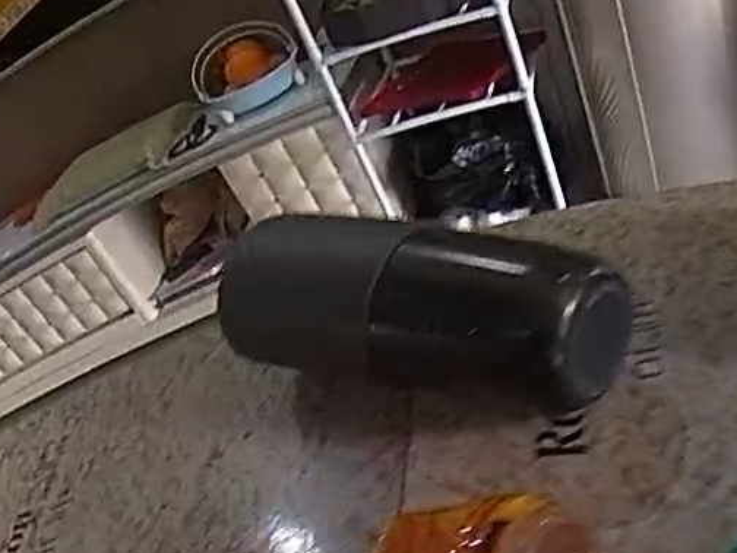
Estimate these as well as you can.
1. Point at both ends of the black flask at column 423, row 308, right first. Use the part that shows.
column 629, row 346 and column 215, row 289
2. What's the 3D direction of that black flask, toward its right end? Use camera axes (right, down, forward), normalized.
[0.80, 0.12, -0.59]
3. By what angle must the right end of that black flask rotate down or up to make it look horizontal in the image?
turn it 8° up
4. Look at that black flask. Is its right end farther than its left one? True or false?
false
